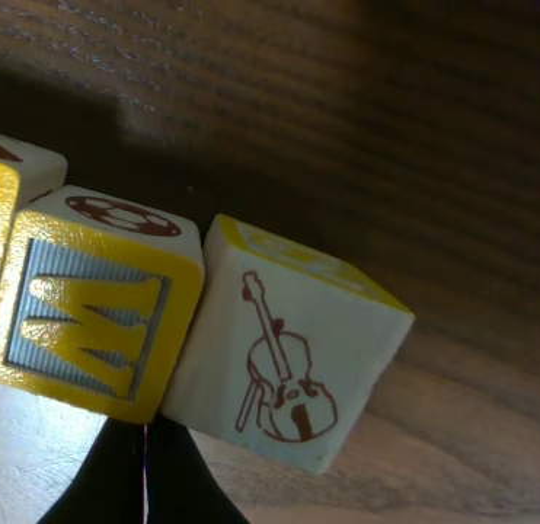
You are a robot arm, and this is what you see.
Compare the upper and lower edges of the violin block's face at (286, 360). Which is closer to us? The upper edge.
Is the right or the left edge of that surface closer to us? The left edge.
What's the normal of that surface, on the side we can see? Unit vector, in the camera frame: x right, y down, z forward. (0.18, 0.23, -0.96)
